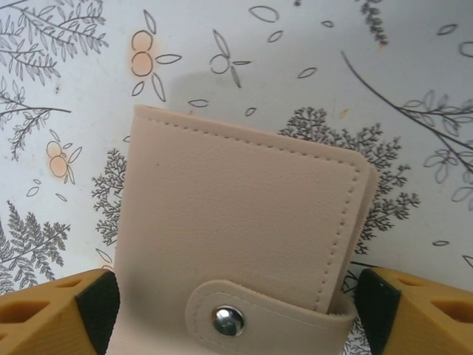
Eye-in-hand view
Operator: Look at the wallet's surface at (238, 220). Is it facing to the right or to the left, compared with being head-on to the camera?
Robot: Left
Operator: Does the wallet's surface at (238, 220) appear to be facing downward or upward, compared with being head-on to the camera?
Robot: Down
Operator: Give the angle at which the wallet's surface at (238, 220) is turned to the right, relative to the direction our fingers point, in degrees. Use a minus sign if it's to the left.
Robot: -15
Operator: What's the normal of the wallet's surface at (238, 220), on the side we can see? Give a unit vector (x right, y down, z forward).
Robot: (-0.26, 0.16, -0.95)
